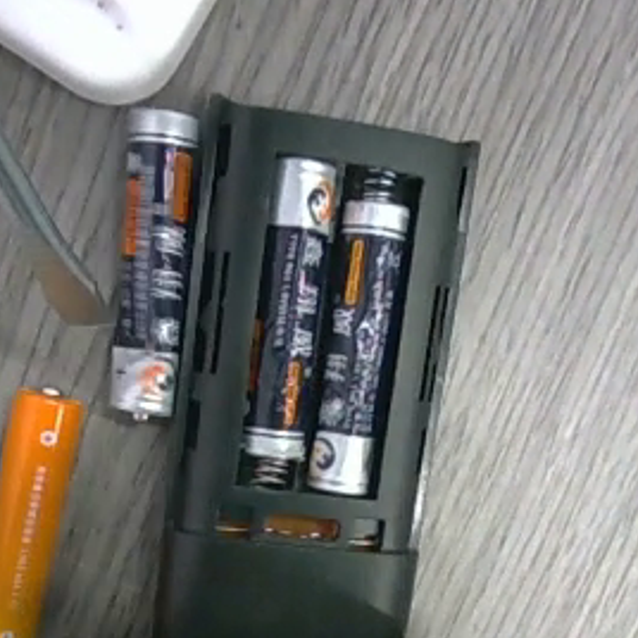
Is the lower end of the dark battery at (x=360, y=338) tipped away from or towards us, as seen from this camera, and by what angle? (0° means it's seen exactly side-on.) 4 degrees towards
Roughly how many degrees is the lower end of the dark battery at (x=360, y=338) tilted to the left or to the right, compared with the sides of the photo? 9 degrees left
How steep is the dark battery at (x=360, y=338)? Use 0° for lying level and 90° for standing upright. 2 degrees
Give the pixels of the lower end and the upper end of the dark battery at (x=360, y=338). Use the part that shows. (x=336, y=494) and (x=385, y=171)
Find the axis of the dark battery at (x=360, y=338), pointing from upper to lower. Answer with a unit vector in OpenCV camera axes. (-0.14, 0.99, -0.08)
